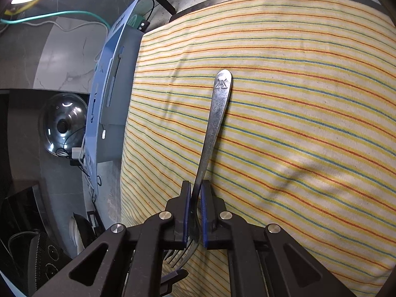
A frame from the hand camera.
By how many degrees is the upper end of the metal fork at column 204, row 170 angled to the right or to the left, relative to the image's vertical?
10° to the right
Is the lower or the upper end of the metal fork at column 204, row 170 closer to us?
the upper end
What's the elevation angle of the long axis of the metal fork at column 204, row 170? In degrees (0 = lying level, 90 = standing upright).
2°
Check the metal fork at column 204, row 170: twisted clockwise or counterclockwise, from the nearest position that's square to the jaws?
clockwise
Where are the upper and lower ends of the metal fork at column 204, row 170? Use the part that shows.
column 221, row 68 and column 184, row 270
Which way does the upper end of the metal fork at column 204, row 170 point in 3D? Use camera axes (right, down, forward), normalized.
(0.16, -0.98, -0.11)
